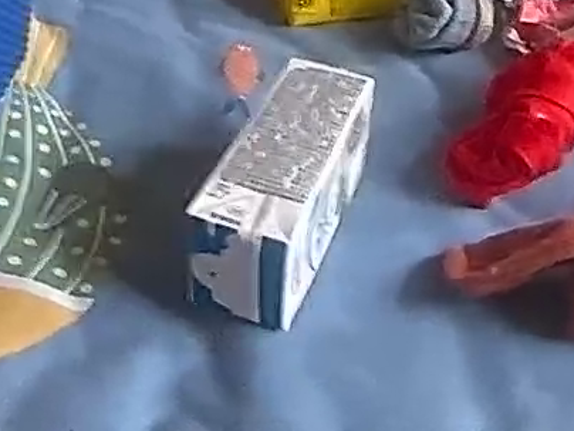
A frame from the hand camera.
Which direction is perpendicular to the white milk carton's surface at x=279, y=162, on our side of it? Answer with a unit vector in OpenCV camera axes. [0.05, -0.72, -0.69]
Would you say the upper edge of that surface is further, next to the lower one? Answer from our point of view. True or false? true
